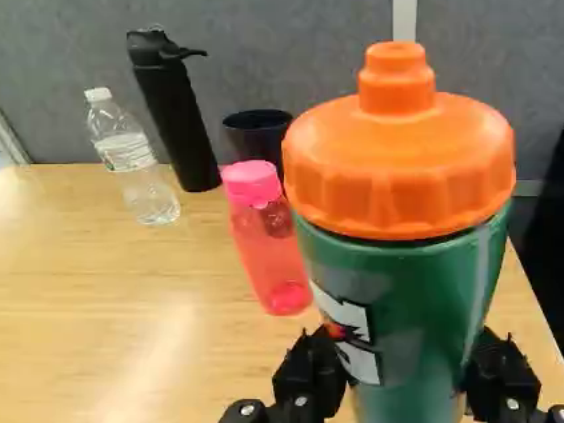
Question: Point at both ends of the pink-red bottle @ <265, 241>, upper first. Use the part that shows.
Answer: <242, 161> and <287, 315>

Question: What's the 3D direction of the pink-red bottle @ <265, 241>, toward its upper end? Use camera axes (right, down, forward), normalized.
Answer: x=-0.17, y=-0.87, z=-0.47

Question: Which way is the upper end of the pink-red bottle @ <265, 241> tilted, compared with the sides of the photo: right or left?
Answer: Left

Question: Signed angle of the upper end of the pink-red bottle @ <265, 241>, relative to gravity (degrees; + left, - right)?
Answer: 0

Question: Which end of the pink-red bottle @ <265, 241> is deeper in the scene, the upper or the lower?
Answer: Lower

